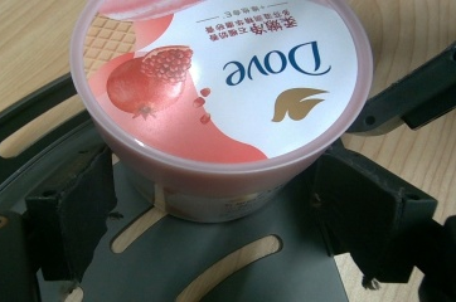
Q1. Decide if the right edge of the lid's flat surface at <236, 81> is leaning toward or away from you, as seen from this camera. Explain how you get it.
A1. Normal (right, down, forward): [0.14, -0.44, -0.88]
Result: away

